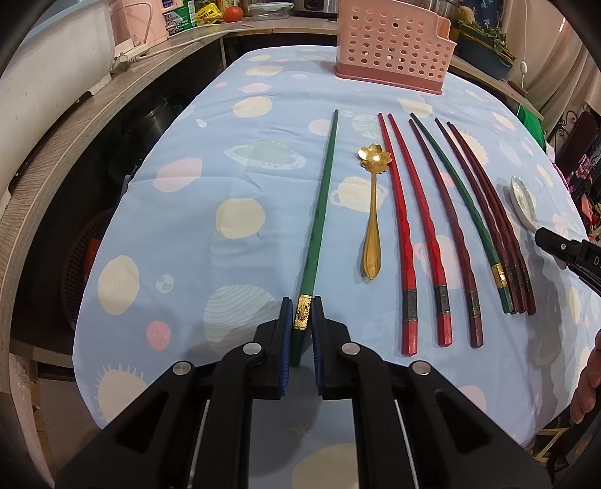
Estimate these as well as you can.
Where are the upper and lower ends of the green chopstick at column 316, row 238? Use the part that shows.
column 336, row 109 and column 292, row 366
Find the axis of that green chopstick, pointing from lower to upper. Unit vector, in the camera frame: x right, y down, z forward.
[0.18, -0.87, 0.46]
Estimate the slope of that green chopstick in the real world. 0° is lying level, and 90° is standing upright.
0 degrees.
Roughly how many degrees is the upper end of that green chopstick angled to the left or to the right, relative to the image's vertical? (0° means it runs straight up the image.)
To the right by 10 degrees.
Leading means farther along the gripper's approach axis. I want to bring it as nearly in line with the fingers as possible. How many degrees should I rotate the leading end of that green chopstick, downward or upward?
Turn it downward by 47 degrees.
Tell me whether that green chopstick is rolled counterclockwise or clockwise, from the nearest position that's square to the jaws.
Clockwise.
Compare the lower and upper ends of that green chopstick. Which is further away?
The upper end.
